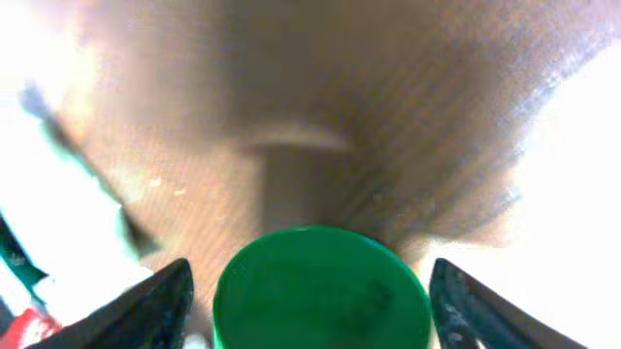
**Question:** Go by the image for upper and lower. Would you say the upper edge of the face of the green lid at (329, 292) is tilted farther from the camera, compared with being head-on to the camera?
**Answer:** yes

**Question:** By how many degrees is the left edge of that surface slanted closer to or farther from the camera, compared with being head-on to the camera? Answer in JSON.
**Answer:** {"direction": "closer", "degrees": 4}

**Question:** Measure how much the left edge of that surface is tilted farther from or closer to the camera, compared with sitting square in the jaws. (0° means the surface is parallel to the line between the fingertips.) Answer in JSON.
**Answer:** {"direction": "closer", "degrees": 1}

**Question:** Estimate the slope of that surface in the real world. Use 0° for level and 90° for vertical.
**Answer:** 61 degrees

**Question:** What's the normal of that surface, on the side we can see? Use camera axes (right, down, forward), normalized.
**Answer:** (0.02, -0.51, -0.86)

